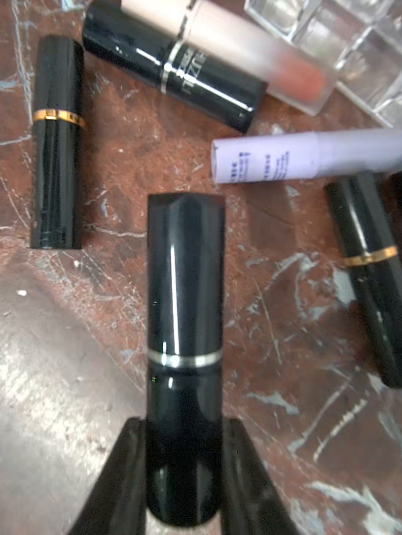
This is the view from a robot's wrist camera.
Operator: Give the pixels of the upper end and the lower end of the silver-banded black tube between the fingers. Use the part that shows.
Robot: (186,193) and (181,526)
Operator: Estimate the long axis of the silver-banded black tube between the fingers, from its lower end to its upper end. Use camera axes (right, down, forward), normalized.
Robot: [0.02, -1.00, -0.07]
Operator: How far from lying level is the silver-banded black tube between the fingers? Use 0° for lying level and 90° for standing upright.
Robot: 3°
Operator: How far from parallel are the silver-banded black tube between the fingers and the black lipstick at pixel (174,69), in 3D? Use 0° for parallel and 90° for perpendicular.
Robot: 63°
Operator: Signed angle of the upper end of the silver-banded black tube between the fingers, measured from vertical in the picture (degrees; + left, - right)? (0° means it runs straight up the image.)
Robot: -1
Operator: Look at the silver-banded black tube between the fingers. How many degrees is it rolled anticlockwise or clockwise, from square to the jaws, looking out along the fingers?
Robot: 1° clockwise
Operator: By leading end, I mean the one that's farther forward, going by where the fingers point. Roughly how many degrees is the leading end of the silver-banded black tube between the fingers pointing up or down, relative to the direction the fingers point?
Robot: 63° up
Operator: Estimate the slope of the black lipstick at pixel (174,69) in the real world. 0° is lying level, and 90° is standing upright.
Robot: 2°
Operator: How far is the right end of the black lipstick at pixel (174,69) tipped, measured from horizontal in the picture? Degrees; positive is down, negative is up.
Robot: 28
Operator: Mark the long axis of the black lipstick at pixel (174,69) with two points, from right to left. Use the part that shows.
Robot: (256,112) and (83,21)
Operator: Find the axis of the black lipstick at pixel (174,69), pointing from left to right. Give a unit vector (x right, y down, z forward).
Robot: [0.89, 0.46, 0.03]
